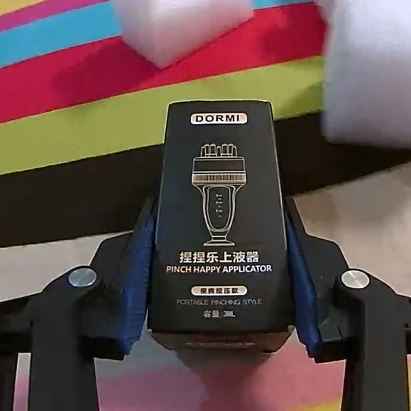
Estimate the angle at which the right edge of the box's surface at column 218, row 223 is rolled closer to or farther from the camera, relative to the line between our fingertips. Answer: Closer by 2 deg.
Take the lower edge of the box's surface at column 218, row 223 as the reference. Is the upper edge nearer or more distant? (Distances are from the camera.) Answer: More distant.
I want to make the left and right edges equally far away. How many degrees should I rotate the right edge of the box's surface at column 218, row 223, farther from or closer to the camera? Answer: Turn it farther from the camera by 2 deg.
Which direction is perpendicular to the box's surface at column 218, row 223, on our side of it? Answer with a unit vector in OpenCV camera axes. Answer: x=-0.05, y=-0.46, z=-0.89
